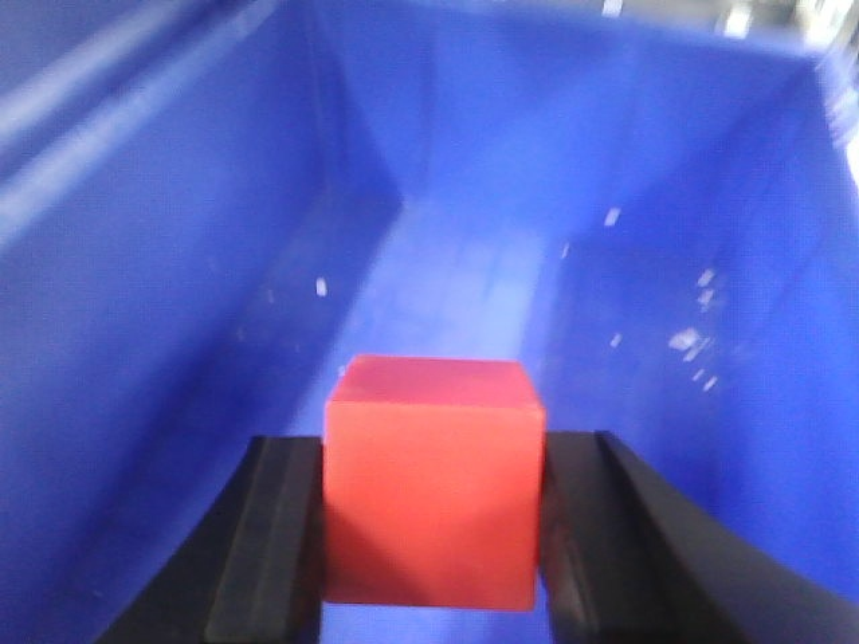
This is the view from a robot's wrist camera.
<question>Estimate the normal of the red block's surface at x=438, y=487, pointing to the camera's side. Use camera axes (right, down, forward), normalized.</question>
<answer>(0.02, 0.23, -0.97)</answer>
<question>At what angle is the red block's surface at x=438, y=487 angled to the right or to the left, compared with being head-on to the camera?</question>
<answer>2 degrees right</answer>
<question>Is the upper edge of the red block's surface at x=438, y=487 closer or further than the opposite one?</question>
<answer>Closer</answer>
